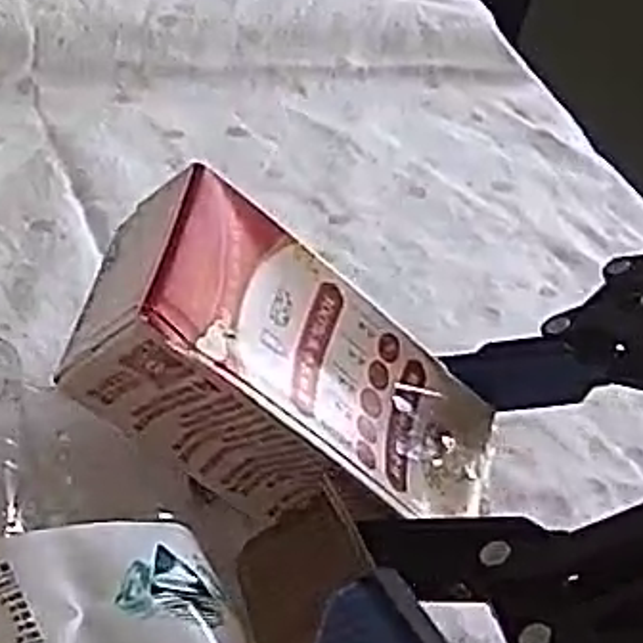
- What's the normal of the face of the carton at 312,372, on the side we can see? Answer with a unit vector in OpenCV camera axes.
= (0.66, -0.33, -0.67)
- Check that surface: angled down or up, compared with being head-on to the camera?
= Up.
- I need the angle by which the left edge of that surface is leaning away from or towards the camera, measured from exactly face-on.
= 44° towards the camera.
